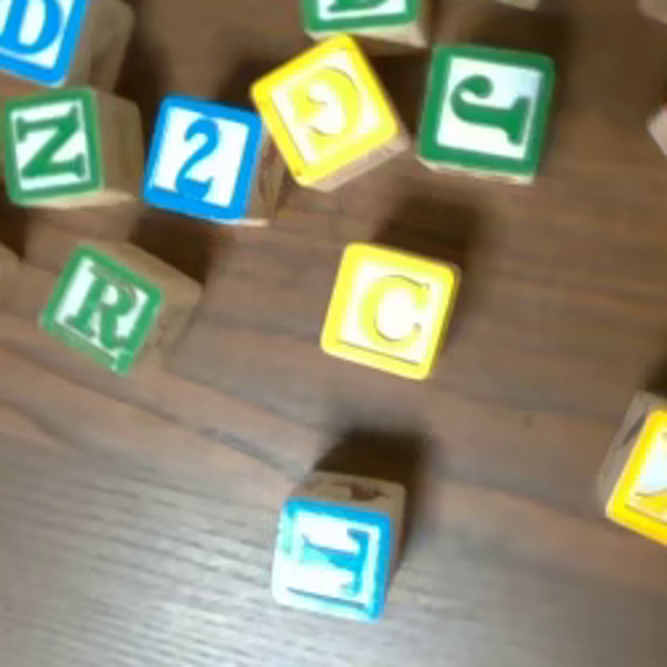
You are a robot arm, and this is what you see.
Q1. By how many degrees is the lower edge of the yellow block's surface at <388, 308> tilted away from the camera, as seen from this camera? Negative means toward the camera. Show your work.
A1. Normal (right, down, forward): x=-0.23, y=0.15, z=-0.96
Result: 7

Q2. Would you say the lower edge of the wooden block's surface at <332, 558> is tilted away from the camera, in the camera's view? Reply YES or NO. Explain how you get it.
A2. Normal (right, down, forward): x=-0.20, y=0.08, z=-0.98
Result: YES

